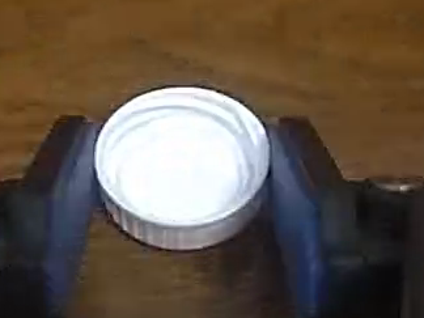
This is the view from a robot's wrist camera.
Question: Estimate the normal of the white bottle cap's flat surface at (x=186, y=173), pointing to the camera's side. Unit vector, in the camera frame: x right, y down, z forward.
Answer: x=0.02, y=-0.40, z=-0.92

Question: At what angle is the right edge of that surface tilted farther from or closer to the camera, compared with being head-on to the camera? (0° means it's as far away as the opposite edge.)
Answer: 0 degrees.

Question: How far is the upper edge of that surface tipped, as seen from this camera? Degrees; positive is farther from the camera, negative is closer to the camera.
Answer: 23

